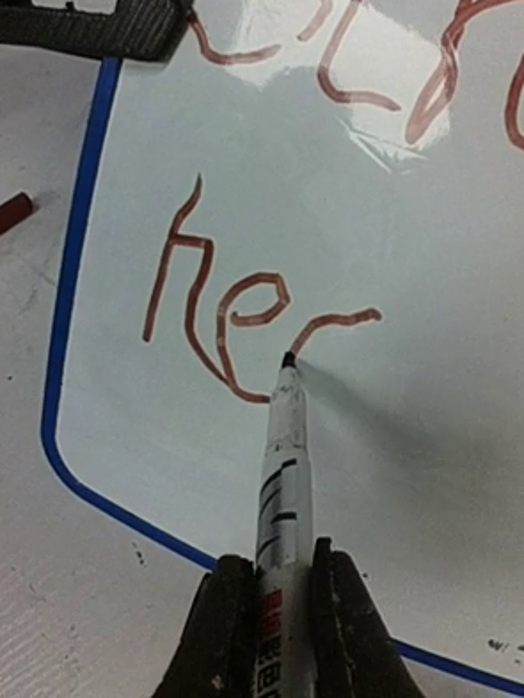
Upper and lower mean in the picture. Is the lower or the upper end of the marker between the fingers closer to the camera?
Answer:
Lower.
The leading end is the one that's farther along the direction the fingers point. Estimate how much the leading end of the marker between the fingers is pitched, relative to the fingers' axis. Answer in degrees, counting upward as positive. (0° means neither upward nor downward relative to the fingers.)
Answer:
-4
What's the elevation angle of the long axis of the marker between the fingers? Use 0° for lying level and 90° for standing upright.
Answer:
29°.
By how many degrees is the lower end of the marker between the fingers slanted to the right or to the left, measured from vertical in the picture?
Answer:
Left by 1°.
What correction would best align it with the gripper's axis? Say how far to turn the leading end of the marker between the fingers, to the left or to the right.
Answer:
Turn it left by 1°.
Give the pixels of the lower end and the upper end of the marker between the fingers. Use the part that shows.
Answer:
282,697 and 289,352
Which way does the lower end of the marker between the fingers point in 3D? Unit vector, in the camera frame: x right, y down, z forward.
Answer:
(-0.05, 0.50, -0.87)
